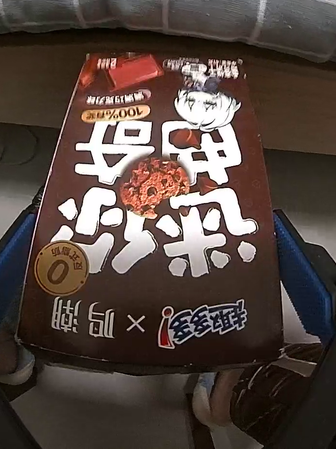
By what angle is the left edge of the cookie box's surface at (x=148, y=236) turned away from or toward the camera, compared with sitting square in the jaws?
away by 1°
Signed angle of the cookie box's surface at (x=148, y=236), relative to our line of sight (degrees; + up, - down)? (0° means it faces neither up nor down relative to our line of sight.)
19
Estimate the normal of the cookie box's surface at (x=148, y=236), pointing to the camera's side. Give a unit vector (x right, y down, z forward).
(0.02, -0.37, -0.93)
